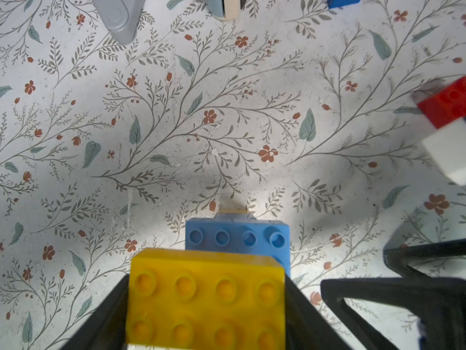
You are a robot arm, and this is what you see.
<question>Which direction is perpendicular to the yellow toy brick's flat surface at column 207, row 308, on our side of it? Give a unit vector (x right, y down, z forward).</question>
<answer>[0.09, -0.10, -0.99]</answer>
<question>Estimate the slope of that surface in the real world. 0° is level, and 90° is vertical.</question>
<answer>4°</answer>
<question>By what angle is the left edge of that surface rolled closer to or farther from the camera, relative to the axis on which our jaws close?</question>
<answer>farther by 3°</answer>
